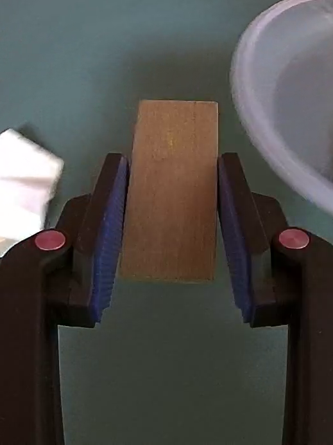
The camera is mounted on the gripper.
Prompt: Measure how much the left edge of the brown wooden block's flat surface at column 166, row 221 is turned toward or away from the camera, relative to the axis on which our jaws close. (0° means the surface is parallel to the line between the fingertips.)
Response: 2 deg away from the camera

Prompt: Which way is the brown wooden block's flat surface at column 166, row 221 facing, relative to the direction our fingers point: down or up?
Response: Up

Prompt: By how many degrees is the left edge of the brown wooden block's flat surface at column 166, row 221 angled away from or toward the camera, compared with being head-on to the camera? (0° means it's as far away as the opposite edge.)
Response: 3 deg away from the camera

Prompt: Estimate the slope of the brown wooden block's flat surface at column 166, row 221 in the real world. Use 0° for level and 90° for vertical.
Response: 20 deg

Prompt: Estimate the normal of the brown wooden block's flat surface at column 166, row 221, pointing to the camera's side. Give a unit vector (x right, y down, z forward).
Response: [-0.05, -0.09, -0.99]

